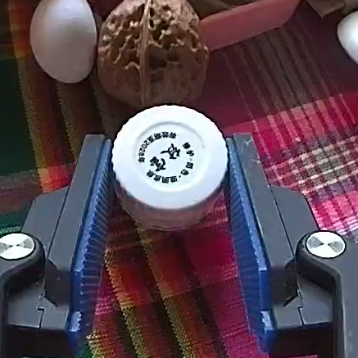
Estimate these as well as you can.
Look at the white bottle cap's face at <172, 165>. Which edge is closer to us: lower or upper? Lower.
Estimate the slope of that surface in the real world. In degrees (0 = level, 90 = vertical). 6 degrees.
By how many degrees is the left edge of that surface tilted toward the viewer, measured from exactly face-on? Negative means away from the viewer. 3
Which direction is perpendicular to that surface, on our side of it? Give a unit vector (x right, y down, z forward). [0.06, -0.30, -0.95]
